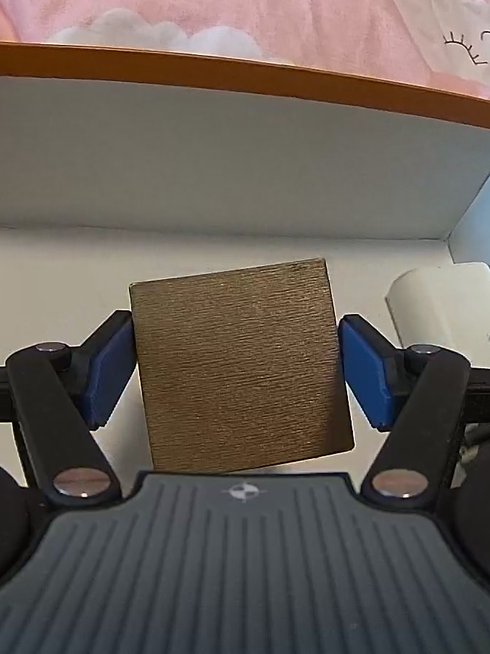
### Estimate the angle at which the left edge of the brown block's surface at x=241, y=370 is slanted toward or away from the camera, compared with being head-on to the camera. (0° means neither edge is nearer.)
1° toward

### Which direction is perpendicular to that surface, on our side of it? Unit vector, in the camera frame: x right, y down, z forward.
[0.02, 0.02, -1.00]

